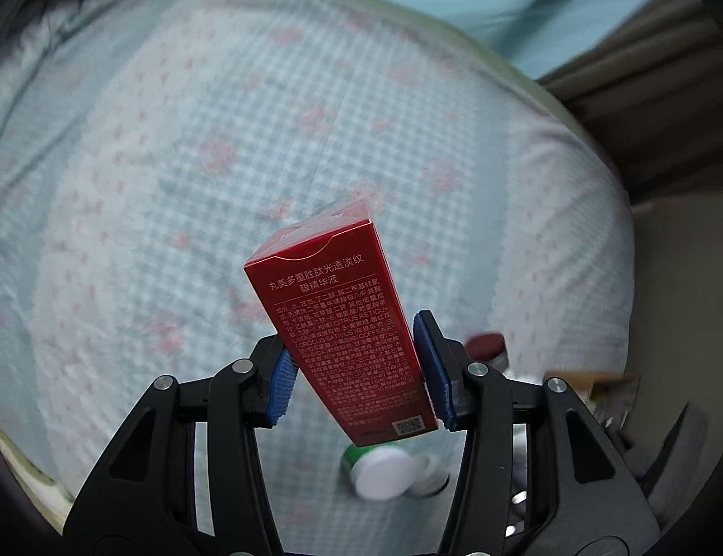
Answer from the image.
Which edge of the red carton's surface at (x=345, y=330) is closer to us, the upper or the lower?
upper

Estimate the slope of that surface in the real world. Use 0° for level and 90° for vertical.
30 deg

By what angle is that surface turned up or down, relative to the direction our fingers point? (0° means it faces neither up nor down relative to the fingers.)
1 deg down

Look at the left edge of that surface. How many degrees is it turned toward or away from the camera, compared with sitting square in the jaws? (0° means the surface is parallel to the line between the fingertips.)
0 deg

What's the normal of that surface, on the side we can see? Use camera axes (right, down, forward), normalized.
[0.01, 0.36, -0.93]

